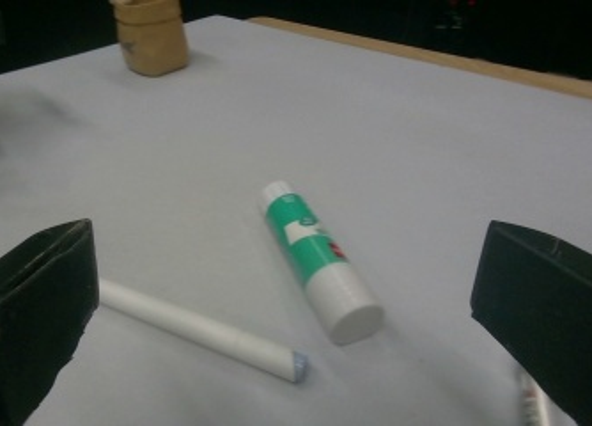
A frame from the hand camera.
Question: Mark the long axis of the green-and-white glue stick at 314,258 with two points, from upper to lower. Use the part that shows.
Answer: 269,184 and 364,338

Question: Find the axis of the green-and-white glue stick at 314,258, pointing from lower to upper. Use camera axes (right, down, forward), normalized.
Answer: x=-0.38, y=-0.60, z=0.70

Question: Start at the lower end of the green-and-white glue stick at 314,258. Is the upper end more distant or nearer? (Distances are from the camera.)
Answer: more distant

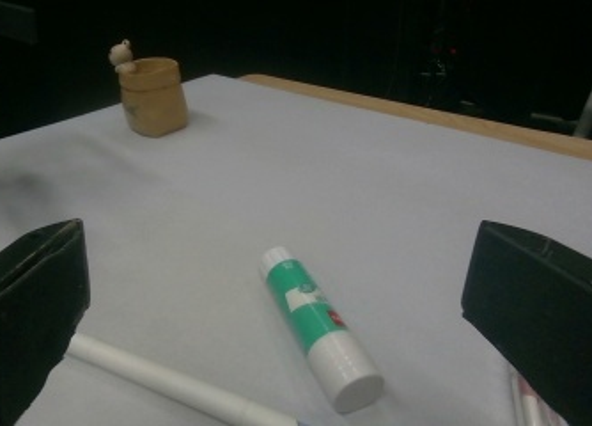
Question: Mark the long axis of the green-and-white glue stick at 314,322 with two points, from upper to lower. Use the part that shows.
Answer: 269,250 and 366,406

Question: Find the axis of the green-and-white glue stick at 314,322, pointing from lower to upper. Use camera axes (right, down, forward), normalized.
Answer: x=-0.41, y=-0.51, z=0.75

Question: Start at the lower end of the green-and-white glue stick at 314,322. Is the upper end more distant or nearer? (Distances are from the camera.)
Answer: more distant

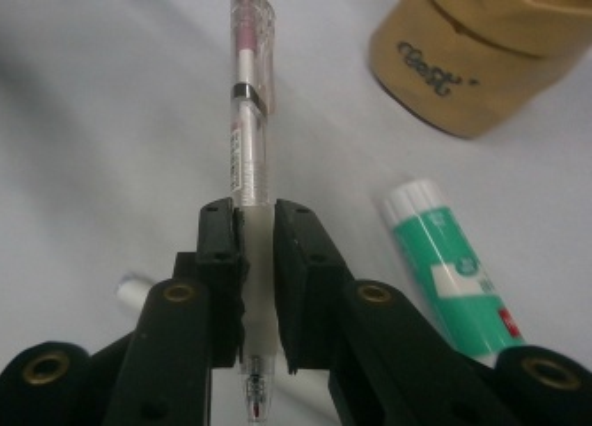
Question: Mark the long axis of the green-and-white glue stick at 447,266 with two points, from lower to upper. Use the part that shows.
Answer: 495,362 and 405,184

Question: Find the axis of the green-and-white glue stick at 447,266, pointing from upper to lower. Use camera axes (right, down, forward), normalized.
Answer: x=0.32, y=0.89, z=-0.33

